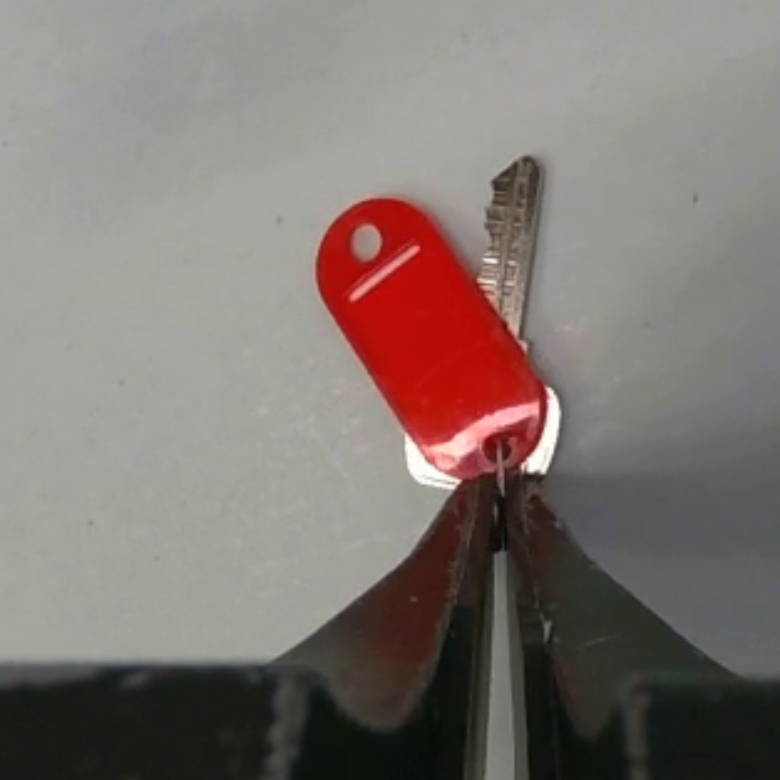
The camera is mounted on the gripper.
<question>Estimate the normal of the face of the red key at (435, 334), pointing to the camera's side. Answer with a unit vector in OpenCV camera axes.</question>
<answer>(-0.35, -0.02, -0.94)</answer>
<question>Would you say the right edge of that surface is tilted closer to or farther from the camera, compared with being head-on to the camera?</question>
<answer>Closer</answer>
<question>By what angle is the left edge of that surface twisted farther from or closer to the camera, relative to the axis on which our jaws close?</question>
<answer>14 degrees farther</answer>
